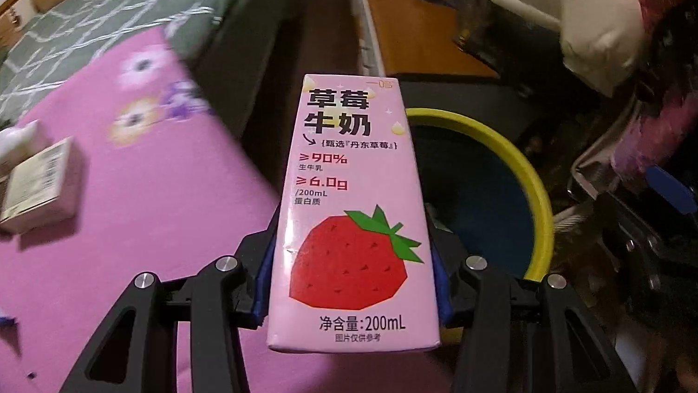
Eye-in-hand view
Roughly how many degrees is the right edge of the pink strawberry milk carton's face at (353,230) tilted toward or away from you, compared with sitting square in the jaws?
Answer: Away from me by 2°
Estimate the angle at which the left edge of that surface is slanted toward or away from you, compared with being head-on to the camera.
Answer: Toward me by 4°
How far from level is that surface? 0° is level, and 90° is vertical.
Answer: 4°
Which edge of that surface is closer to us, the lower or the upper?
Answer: The lower edge
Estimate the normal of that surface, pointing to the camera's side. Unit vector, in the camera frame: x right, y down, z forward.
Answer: (0.05, -0.52, -0.85)
